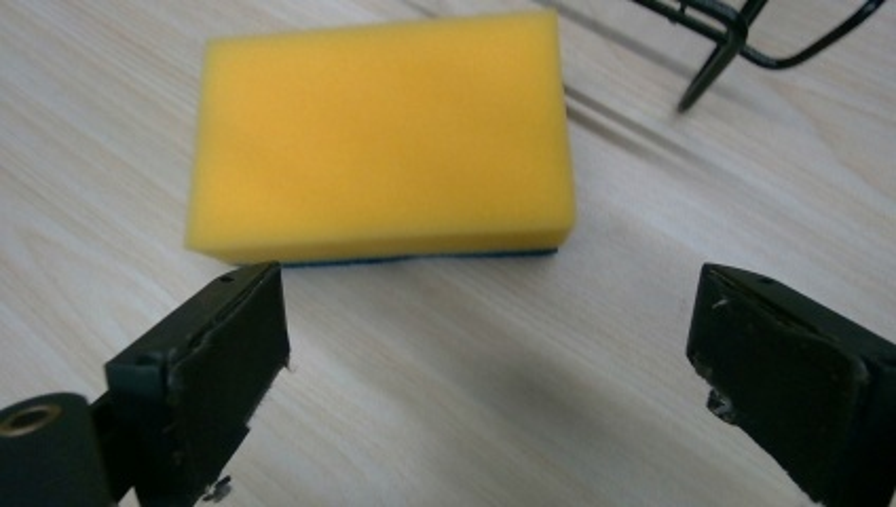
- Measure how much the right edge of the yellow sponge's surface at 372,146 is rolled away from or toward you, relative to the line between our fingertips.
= toward by 4 degrees
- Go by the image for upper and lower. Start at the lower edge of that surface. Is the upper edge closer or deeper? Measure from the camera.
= deeper
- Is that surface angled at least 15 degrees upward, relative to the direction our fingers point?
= yes
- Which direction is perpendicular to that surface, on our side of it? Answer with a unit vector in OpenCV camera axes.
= x=-0.06, y=-0.21, z=-0.98
